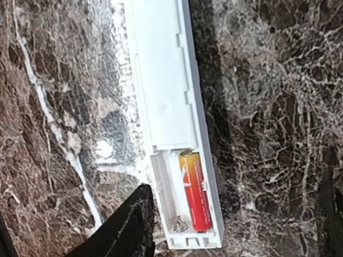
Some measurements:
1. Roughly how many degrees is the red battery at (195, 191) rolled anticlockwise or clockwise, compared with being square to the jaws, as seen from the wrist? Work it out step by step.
Ends: upper (188, 152); lower (204, 231)
Axis, lower to upper (right, down, forward): x=-0.17, y=-0.96, z=-0.22
Fingers: x=0.17, y=-0.66, z=0.74
Result: anticlockwise by 9 deg
